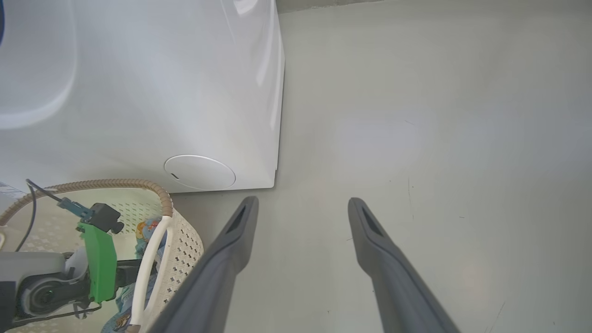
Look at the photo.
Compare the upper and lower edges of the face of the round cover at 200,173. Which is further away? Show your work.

Normal (right, down, forward): (-0.02, 0.84, -0.55)
Result: the lower edge

